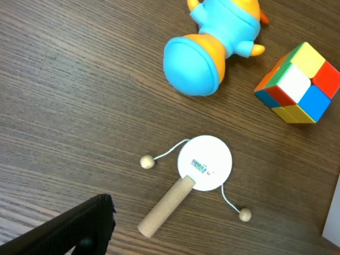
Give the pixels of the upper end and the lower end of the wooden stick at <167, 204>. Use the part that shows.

<190, 178> and <142, 233>

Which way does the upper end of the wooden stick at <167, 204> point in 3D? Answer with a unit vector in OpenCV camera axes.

[0.69, -0.71, 0.12]

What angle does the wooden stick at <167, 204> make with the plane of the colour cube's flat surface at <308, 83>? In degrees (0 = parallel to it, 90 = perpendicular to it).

6°

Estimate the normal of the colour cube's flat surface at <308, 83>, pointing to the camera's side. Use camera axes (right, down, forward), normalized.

[0.02, 0.00, -1.00]

